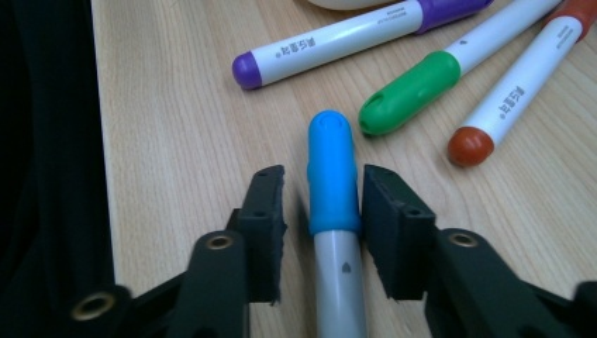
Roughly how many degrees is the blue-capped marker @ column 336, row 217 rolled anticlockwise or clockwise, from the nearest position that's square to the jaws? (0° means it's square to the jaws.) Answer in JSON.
{"direction": "anticlockwise", "degrees": 2}

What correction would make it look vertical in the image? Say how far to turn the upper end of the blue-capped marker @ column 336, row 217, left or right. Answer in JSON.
{"turn": "right", "degrees": 4}

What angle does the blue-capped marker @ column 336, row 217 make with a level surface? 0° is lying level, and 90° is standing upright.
0 degrees

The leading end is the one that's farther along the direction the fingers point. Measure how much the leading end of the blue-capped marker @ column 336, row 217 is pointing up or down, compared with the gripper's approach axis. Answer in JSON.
{"direction": "up", "degrees": 47}

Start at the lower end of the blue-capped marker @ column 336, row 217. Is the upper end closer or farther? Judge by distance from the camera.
farther

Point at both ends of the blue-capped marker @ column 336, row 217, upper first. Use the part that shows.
column 328, row 110 and column 345, row 337

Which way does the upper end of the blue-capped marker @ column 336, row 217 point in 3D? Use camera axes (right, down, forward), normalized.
(-0.02, -0.91, 0.42)

